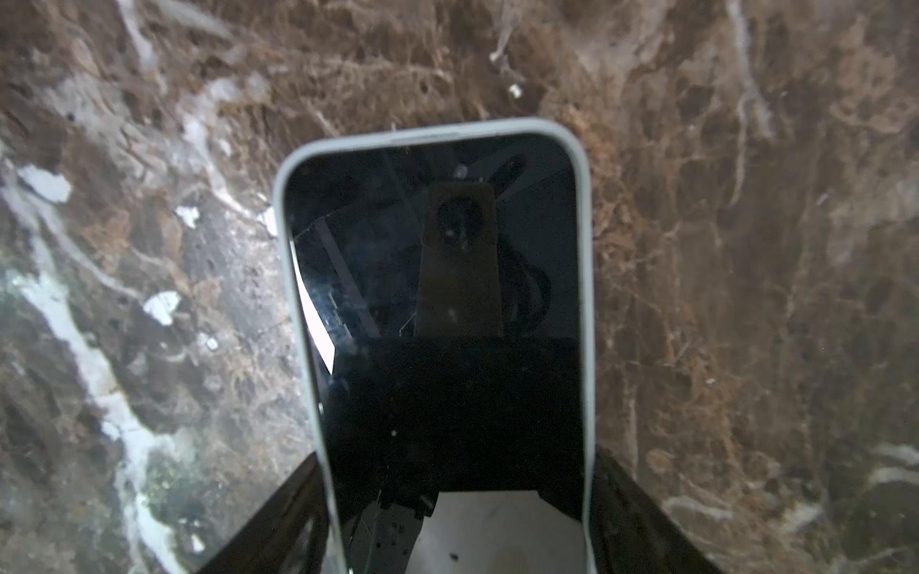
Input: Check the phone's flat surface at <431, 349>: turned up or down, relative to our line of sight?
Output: Down.
